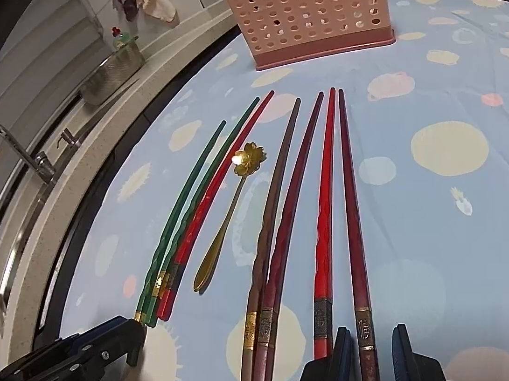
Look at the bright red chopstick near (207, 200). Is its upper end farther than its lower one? Yep.
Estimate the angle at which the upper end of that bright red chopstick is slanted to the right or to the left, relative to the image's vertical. Right by 26°.
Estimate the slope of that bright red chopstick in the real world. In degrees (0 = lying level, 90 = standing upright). 0°.
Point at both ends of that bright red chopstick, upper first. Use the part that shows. (272, 90) and (162, 319)
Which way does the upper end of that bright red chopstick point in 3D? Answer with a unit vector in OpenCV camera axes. x=0.33, y=-0.77, z=0.55
